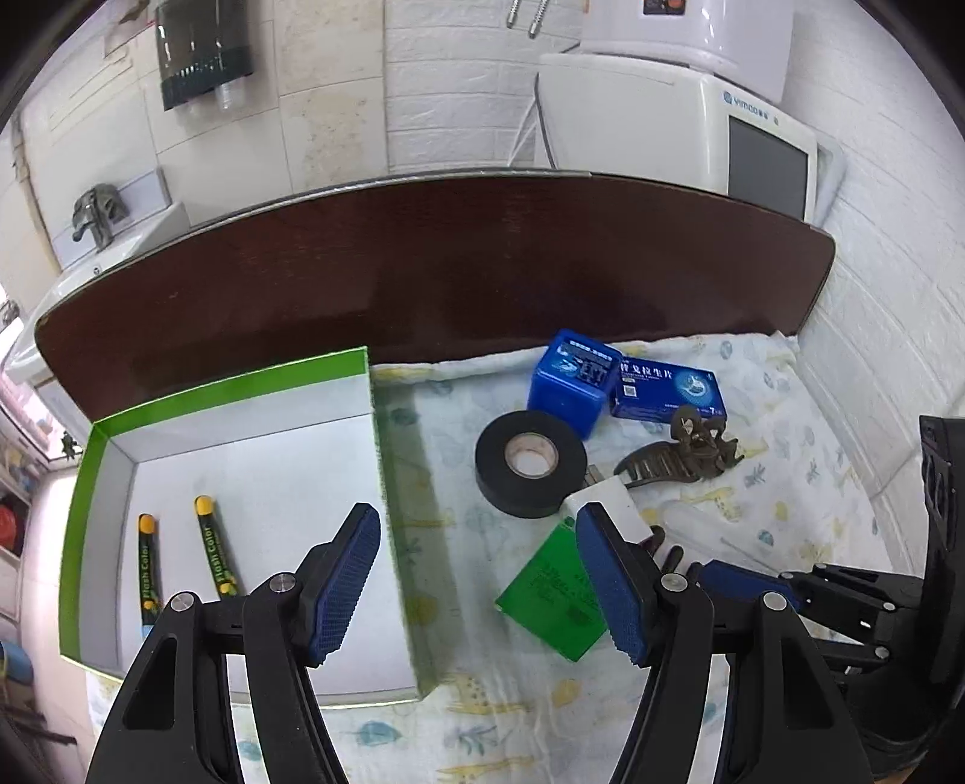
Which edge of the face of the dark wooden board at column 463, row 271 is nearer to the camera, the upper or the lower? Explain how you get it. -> Normal (right, down, forward): x=0.20, y=0.73, z=-0.65
Result: the upper edge
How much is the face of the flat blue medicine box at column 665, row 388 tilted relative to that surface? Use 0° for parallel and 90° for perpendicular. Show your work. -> Normal (right, down, forward): x=0.02, y=-0.62, z=-0.78
Other normal: x=0.20, y=0.73, z=-0.65
Result: 86 degrees
